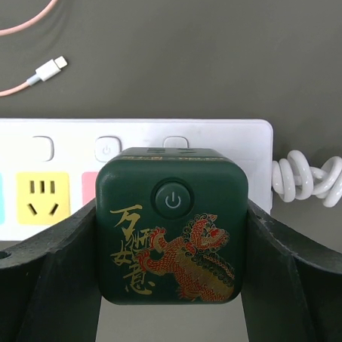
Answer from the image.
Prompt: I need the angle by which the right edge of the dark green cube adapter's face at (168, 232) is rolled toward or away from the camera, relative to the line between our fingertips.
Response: 2° away from the camera.

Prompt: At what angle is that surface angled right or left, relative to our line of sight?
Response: 0°.

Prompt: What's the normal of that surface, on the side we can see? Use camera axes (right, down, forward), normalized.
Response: (0.01, 0.07, -1.00)

